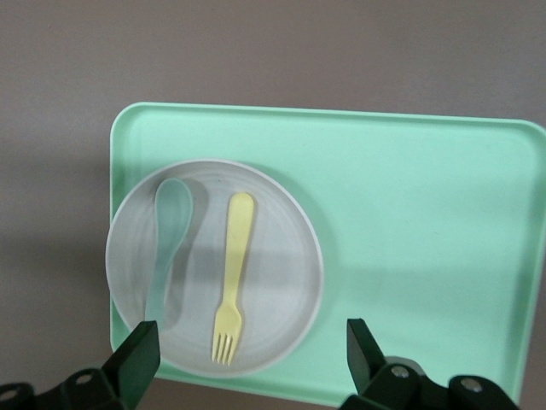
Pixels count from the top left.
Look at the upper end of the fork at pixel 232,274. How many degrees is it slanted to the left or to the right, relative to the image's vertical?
8 degrees to the right
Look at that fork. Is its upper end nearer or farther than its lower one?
Nearer
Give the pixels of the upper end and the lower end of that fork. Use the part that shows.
243,192 and 220,364
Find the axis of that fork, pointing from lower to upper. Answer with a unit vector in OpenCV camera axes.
(0.14, -0.98, -0.13)
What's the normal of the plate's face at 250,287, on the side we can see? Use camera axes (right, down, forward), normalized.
(-0.11, 0.11, -0.99)
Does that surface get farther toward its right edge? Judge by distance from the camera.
No
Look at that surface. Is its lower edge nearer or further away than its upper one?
Further away
